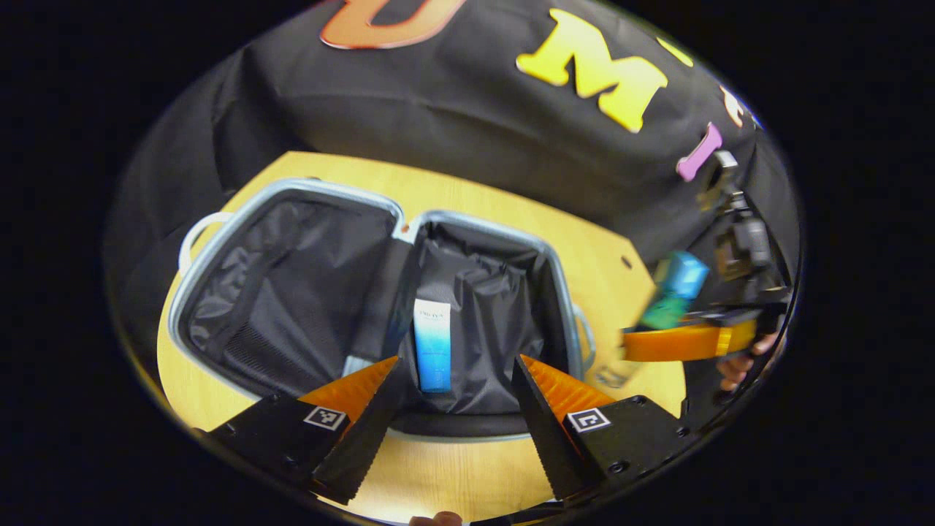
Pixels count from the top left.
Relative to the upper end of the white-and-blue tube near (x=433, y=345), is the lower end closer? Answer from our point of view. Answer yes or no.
Yes
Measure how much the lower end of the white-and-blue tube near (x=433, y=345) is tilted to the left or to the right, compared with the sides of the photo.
3 degrees right
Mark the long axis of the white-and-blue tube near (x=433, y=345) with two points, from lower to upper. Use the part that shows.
(x=435, y=393) and (x=431, y=298)
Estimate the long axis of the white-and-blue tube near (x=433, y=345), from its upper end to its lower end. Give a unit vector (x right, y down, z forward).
x=0.09, y=0.80, z=-0.59
